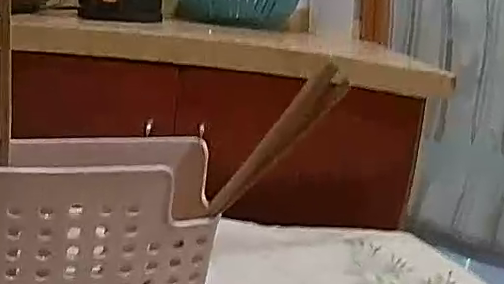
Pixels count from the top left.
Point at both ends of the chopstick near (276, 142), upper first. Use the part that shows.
(340, 67) and (208, 215)

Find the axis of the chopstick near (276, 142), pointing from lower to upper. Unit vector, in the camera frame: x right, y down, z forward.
[0.64, -0.69, -0.34]

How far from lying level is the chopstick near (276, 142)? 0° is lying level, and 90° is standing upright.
56°.

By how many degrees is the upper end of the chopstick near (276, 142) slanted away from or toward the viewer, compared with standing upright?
9° toward.

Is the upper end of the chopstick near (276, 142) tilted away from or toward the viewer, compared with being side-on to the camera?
Toward.

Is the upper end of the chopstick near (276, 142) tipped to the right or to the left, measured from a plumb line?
Right.

